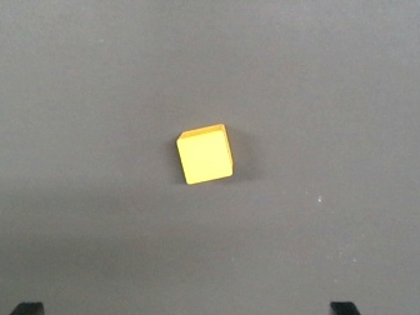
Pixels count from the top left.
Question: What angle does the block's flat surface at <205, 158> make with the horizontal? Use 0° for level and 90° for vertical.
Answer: 2 deg

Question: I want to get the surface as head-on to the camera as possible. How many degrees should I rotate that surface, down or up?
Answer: turn it up by 12 deg

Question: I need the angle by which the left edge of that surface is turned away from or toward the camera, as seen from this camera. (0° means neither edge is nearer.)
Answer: away from the camera by 1 deg

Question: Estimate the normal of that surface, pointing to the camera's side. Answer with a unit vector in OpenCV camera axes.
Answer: x=-0.01, y=0.20, z=-0.98

